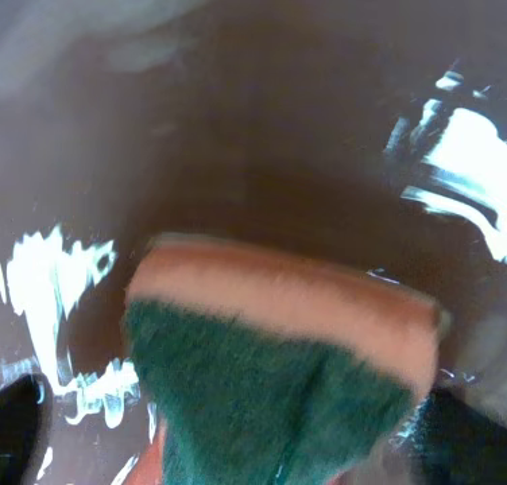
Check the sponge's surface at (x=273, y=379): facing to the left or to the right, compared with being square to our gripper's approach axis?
left
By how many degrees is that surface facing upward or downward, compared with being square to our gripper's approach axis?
13° up
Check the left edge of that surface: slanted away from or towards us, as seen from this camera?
away
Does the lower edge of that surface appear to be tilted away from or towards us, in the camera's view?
away
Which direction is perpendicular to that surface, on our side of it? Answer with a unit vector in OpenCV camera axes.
(-0.18, 0.22, -0.96)
